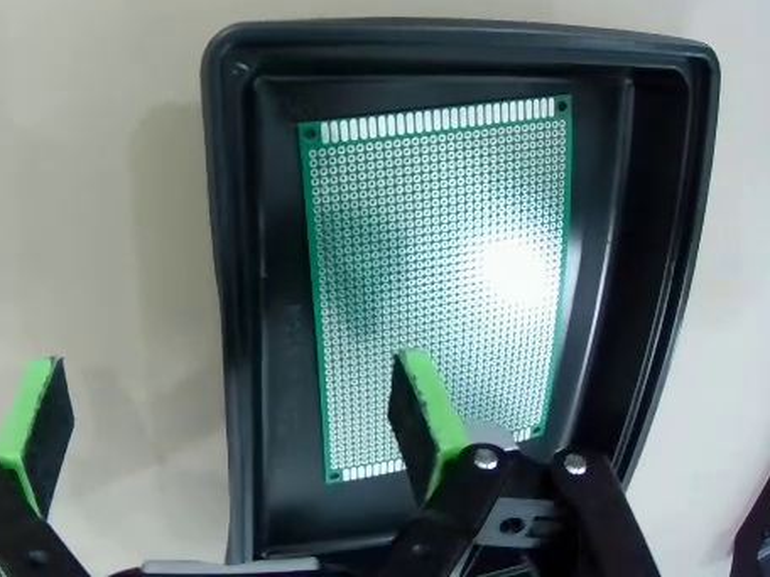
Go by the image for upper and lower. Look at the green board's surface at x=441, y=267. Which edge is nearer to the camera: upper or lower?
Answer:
upper
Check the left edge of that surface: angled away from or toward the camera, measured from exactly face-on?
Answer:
toward
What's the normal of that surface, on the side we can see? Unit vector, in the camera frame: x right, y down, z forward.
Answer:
x=0.28, y=0.42, z=-0.86
